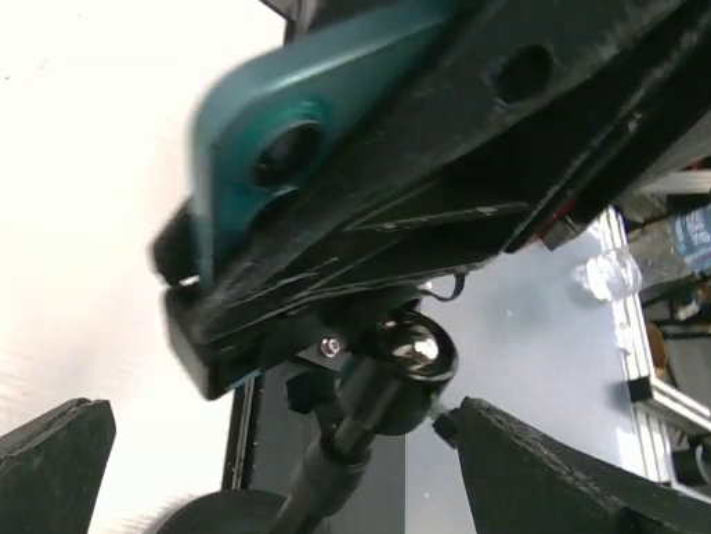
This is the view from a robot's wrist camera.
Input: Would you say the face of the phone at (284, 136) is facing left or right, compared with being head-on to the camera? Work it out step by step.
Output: Normal (right, down, forward): [0.50, 0.71, -0.49]
Result: right
